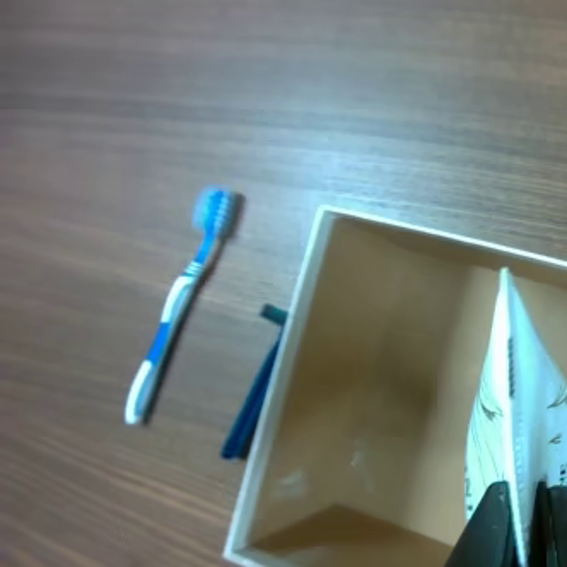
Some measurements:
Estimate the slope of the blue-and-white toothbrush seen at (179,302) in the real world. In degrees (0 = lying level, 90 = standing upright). 1 degree
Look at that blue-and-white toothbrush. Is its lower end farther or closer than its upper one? Farther
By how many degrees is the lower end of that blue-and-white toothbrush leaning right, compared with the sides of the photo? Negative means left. -24
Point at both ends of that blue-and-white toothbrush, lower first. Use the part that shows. (126,423) and (228,191)
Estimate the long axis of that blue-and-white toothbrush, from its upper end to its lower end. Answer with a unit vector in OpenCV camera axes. (-0.37, 0.92, 0.11)
